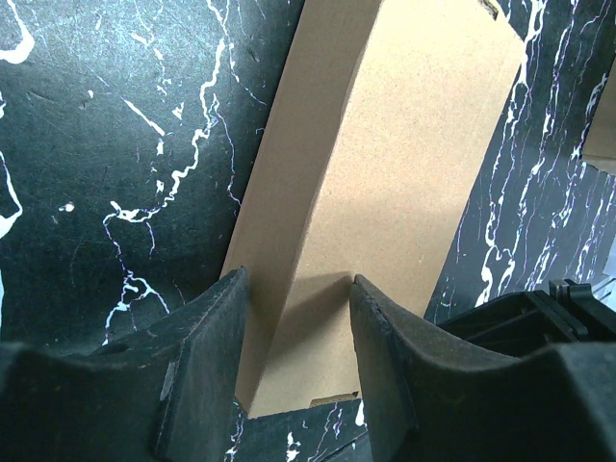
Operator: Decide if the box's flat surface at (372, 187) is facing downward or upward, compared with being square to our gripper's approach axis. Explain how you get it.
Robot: Normal (right, down, forward): [0.58, 0.28, -0.77]
Fingers: [0.00, -0.76, 0.65]
Result: upward
